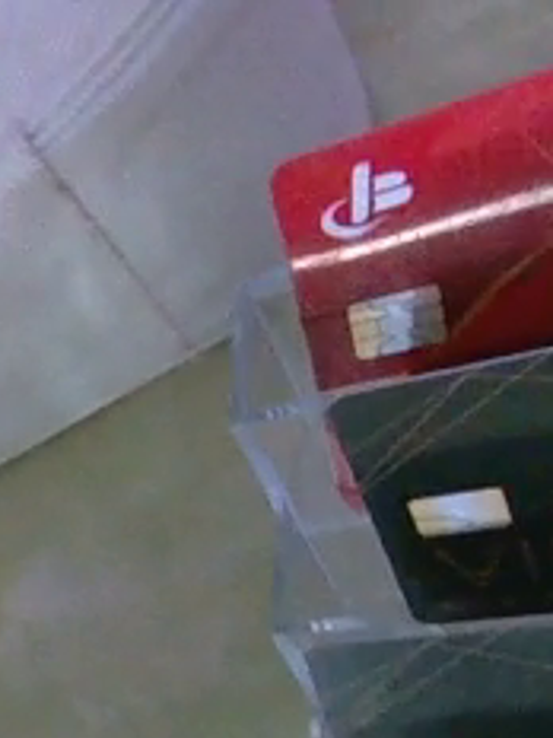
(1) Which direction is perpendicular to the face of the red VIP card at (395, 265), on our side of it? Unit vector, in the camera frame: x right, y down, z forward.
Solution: [-0.20, 0.40, -0.89]
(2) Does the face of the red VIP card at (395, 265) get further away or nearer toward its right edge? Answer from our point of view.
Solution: nearer
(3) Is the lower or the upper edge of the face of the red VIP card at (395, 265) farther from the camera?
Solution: lower
